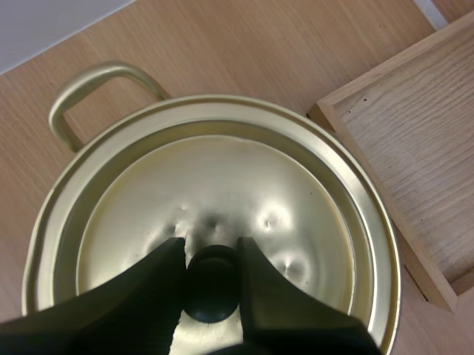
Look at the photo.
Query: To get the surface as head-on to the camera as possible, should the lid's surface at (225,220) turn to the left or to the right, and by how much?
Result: Turn it 3° right.
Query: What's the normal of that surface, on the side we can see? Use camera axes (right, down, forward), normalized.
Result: x=-0.01, y=-0.09, z=-1.00
